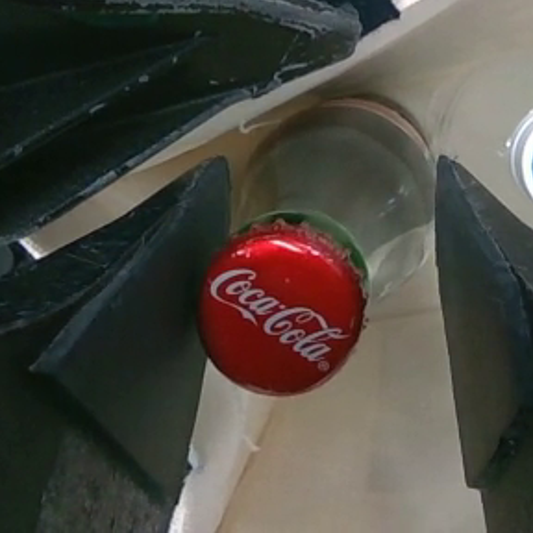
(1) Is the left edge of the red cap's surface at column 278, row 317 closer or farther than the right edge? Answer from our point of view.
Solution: farther
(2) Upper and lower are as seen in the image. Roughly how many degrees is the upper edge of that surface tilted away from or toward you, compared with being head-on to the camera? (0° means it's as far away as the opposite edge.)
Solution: toward me by 20 degrees
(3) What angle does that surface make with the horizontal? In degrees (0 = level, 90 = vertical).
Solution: 4 degrees
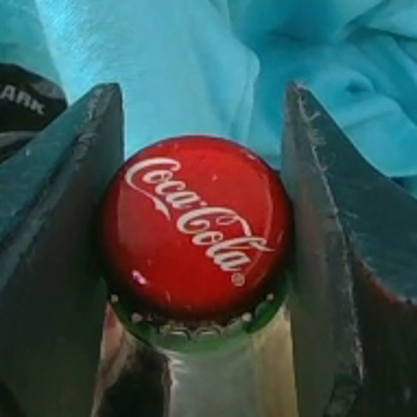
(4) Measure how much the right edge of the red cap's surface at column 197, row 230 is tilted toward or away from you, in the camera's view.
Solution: 0 degrees
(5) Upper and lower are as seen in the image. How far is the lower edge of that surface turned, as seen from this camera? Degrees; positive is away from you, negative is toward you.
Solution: -20
